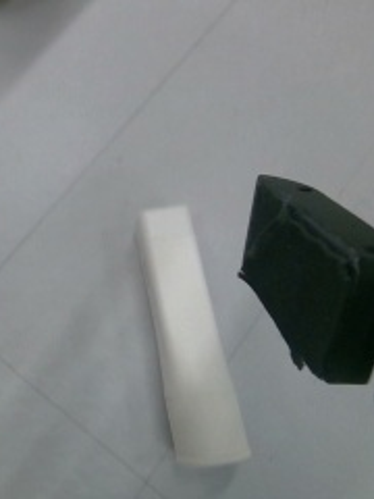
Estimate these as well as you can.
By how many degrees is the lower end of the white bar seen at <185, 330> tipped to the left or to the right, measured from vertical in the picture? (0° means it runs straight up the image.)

12 degrees right

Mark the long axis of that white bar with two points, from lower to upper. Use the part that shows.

<215, 465> and <159, 208>

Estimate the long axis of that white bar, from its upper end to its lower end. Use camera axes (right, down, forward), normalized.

[0.22, 0.94, -0.25]

